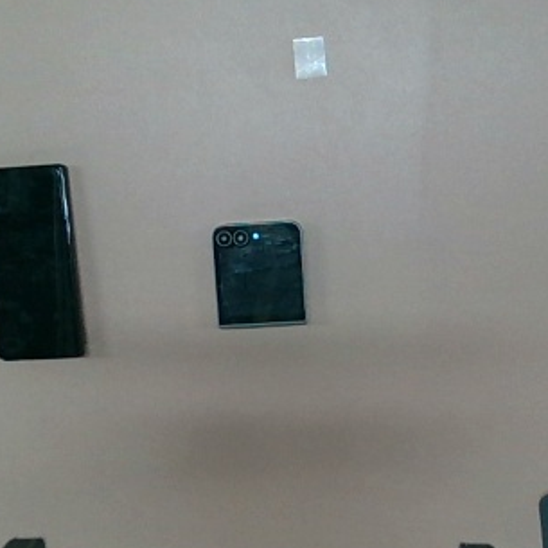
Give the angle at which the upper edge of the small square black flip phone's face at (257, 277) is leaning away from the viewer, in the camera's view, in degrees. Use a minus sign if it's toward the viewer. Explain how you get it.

Normal (right, down, forward): x=-0.08, y=0.13, z=-0.99
Result: -8

